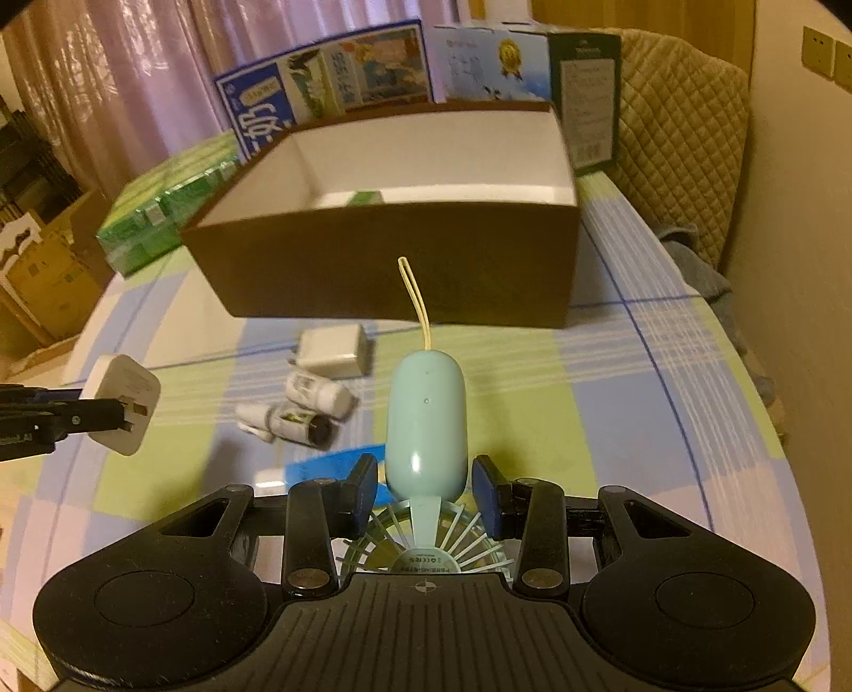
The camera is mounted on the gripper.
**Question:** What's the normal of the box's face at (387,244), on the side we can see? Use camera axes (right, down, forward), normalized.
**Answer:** x=-0.19, y=0.78, z=-0.60

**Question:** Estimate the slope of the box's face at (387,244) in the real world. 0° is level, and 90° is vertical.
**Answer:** 89°

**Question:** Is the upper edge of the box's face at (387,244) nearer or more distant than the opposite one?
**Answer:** Nearer

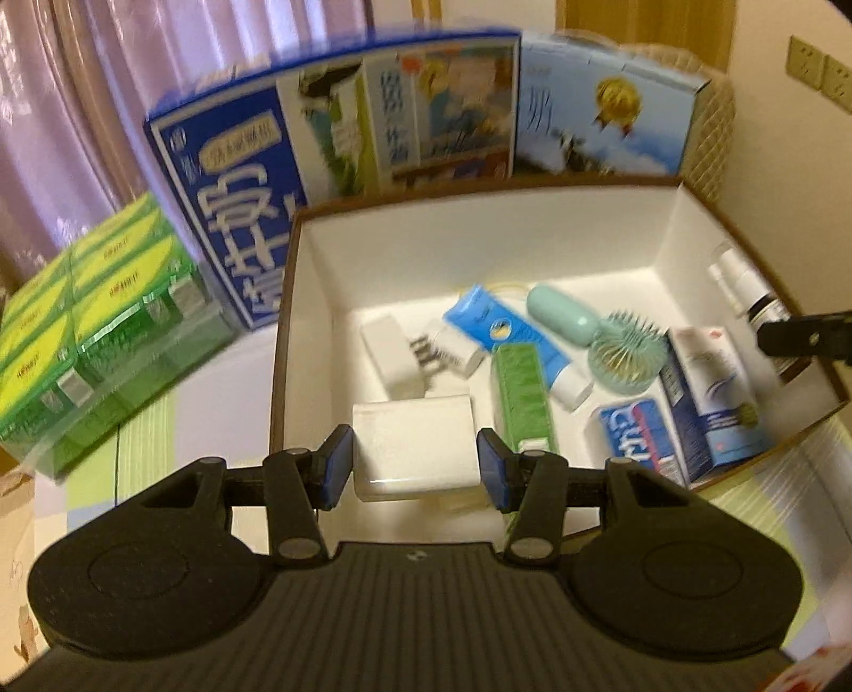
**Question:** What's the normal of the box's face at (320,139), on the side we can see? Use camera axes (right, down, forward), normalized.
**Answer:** x=0.38, y=0.73, z=-0.56

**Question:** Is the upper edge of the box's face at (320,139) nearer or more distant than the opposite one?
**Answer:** Nearer

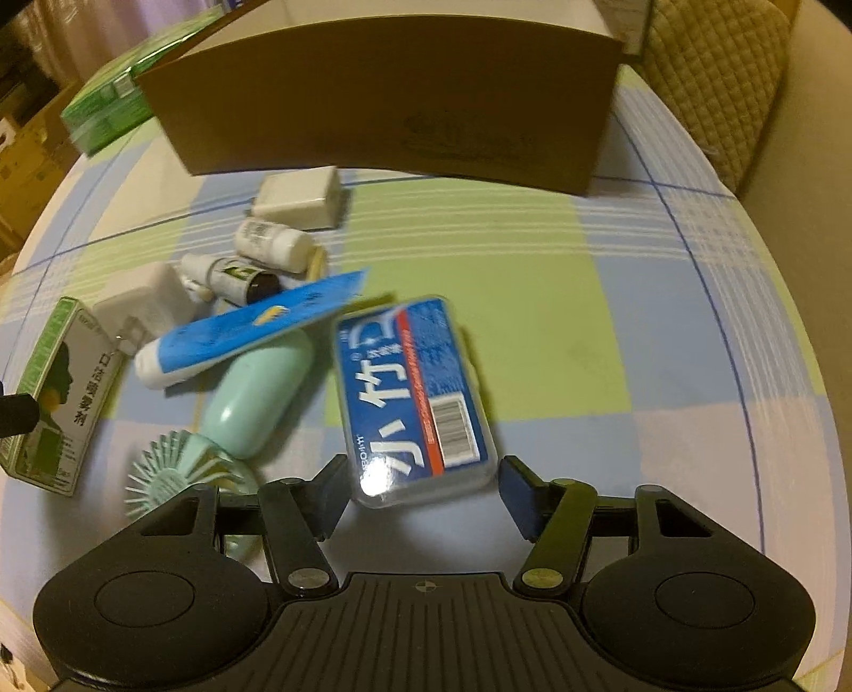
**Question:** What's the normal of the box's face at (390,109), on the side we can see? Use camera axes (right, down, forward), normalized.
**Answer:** x=-0.23, y=0.88, z=-0.41

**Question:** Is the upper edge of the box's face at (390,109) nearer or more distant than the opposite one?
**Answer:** Nearer

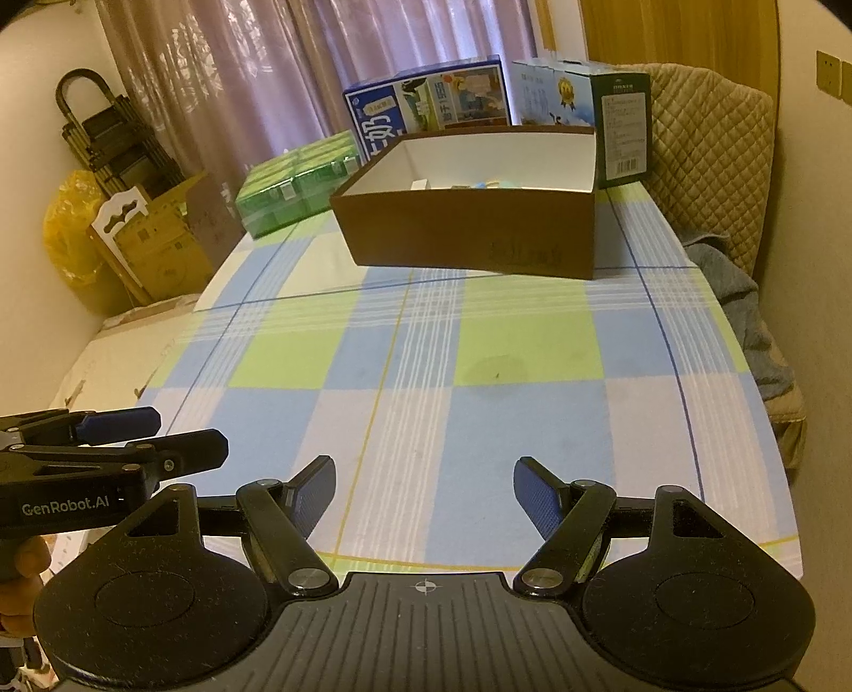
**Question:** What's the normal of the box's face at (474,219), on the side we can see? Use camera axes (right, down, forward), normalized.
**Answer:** x=-0.36, y=0.74, z=-0.57

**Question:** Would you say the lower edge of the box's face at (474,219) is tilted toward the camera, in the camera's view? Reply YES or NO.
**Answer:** NO

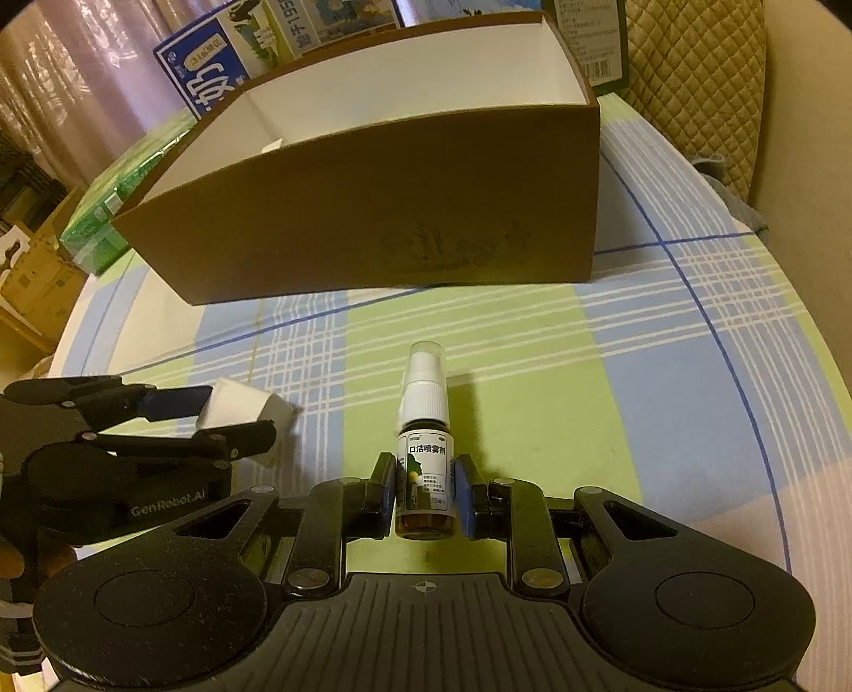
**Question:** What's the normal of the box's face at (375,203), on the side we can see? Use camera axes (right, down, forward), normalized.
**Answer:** x=-0.15, y=0.86, z=-0.49

